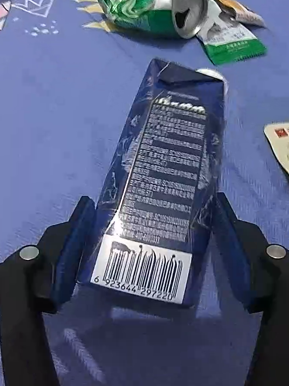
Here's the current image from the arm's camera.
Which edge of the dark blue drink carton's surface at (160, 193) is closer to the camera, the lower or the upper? Lower
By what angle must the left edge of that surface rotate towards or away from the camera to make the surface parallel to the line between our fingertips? Turn it 4 deg away from the camera
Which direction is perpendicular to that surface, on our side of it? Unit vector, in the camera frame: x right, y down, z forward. [0.05, -0.33, -0.94]
